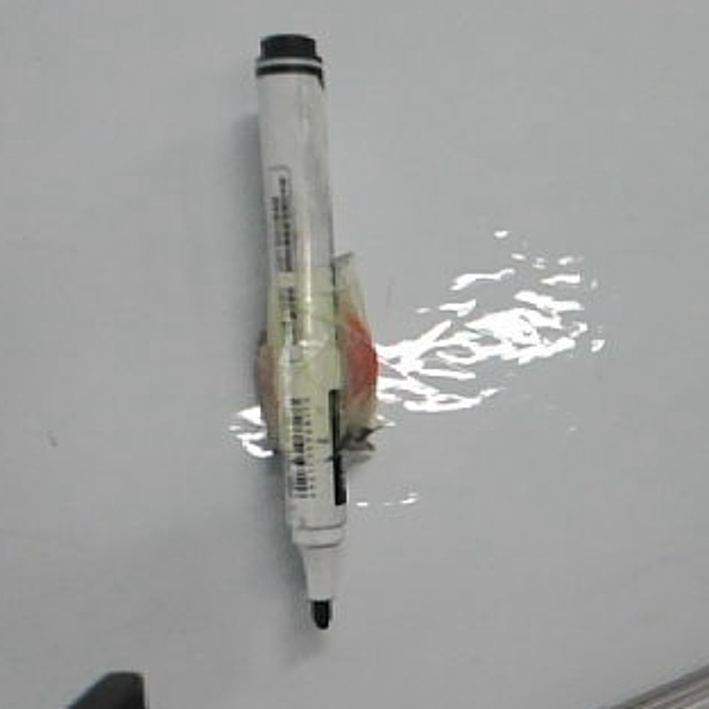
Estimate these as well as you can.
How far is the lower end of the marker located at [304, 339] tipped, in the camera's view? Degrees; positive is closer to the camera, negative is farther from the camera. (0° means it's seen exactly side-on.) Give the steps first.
Ends: lower [321, 626]; upper [285, 35]
Axis, upper to lower (right, down, forward): [0.05, 1.00, 0.08]
Result: -4
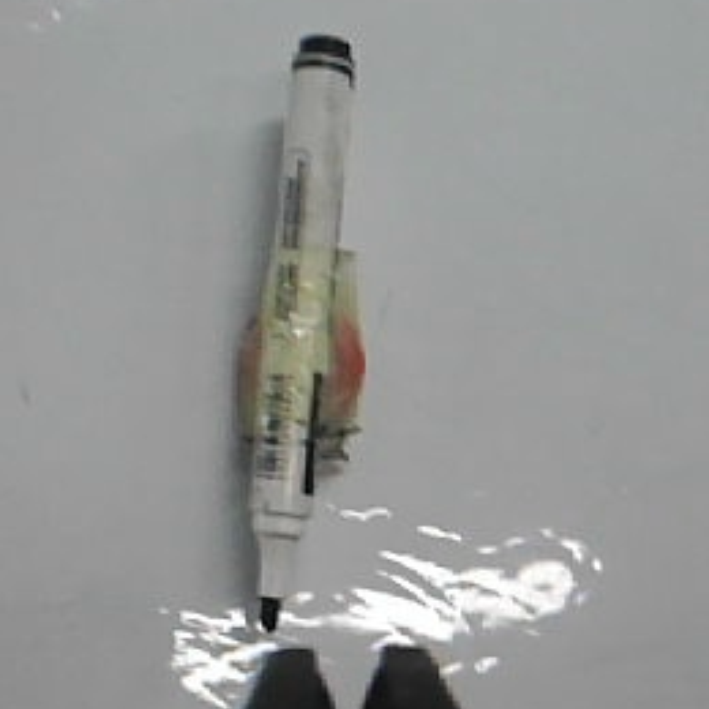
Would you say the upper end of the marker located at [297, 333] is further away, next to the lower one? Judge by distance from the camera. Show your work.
Ends: upper [328, 36]; lower [265, 628]
Axis, lower to upper (right, down, forward): [0.10, -0.99, 0.13]
Result: Yes.
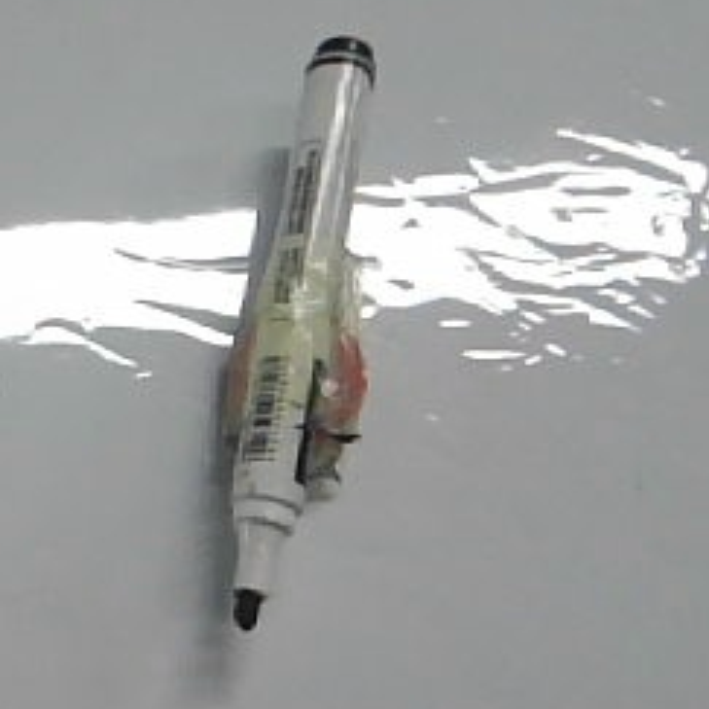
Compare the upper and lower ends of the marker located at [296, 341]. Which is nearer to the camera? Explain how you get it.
Ends: lower [251, 630]; upper [344, 36]
Axis, upper to lower (right, down, forward): [-0.11, 0.91, -0.39]
Result: Lower.
